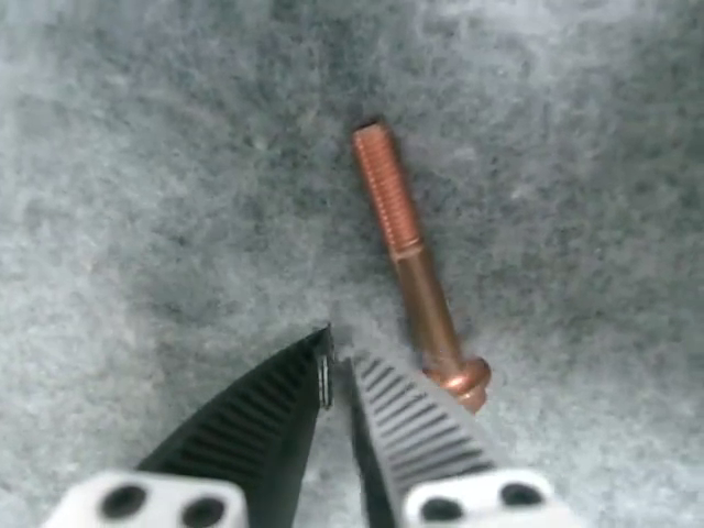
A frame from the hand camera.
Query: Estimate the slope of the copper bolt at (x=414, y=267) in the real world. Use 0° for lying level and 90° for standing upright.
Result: 3 degrees
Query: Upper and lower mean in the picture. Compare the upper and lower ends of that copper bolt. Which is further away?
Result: Lower
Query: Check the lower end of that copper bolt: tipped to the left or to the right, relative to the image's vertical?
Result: Right
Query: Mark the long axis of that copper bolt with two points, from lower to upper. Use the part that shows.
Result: (x=466, y=413) and (x=364, y=126)
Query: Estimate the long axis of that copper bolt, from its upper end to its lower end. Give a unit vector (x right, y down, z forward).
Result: x=0.35, y=0.88, z=0.31
